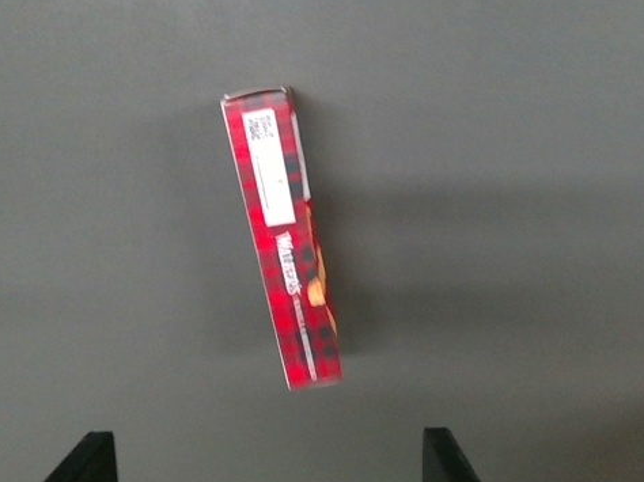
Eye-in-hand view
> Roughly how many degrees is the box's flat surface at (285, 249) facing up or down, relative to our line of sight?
down by 14 degrees
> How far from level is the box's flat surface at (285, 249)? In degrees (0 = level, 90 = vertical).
4 degrees
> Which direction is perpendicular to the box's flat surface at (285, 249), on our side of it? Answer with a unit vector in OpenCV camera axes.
(0.05, 0.23, -0.97)
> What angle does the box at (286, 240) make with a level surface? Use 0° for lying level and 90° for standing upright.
4 degrees
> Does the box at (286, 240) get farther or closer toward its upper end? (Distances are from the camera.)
closer
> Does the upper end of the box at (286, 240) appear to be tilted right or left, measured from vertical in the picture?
left
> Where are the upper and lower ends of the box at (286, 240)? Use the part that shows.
(255, 89) and (316, 386)
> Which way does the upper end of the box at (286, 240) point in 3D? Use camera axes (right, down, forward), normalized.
(-0.18, -0.96, -0.22)
